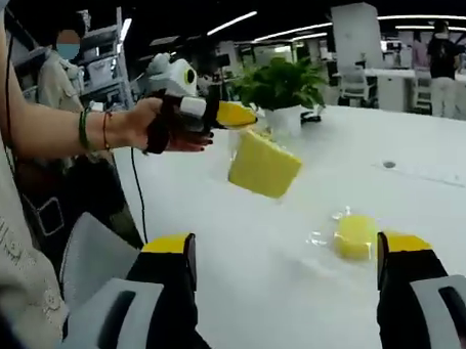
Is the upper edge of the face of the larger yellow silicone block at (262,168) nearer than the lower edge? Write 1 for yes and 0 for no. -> 1
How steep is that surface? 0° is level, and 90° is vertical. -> 89 degrees
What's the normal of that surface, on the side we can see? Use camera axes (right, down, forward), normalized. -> [-0.02, 0.45, -0.89]
